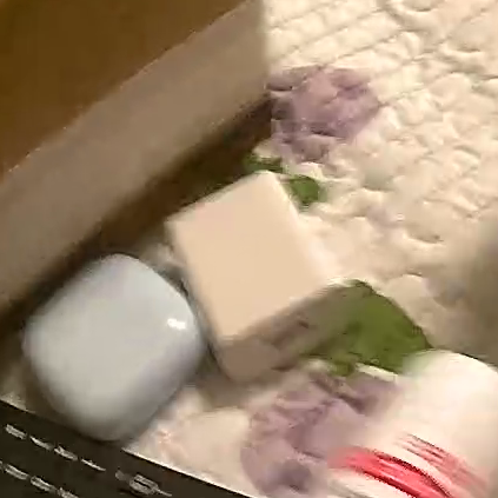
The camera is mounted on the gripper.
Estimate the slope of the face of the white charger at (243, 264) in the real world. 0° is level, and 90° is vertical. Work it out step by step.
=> Normal (right, down, forward): (-0.28, -0.59, -0.75)
Up: (-0.34, -0.63, -0.70)
Result: 5°
